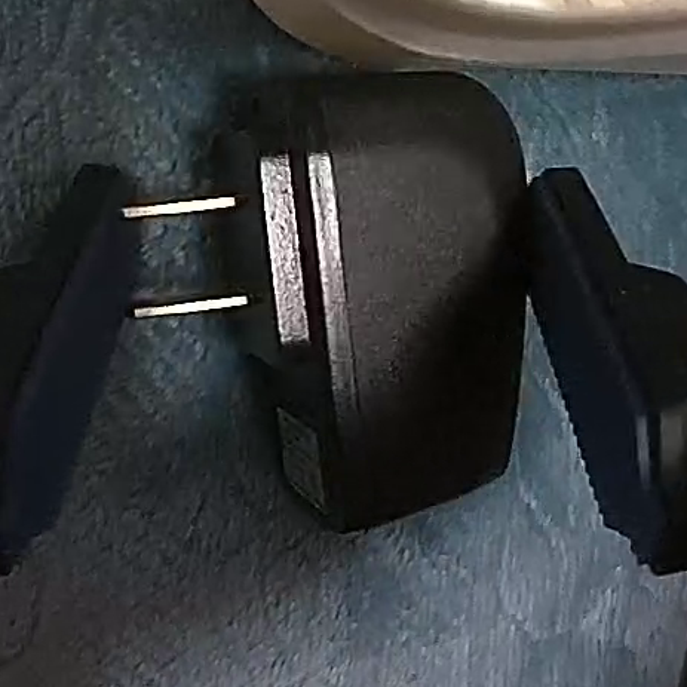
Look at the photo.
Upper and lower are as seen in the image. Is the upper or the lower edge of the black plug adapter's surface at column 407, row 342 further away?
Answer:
The lower edge.
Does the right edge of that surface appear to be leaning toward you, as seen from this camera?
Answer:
No.
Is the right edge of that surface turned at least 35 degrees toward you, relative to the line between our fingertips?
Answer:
No.
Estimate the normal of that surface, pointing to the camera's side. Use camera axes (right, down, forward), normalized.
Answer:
(0.34, 0.31, -0.89)
